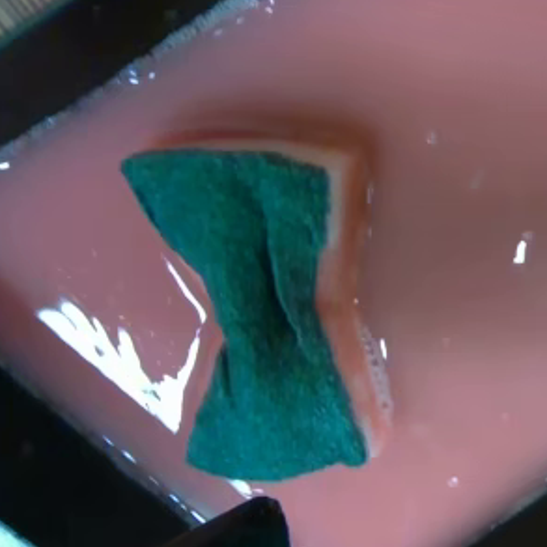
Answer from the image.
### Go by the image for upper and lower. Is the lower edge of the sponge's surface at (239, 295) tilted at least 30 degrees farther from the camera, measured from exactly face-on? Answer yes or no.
no

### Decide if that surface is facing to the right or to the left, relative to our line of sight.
to the left

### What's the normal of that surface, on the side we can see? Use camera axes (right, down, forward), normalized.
[-0.37, 0.25, -0.90]

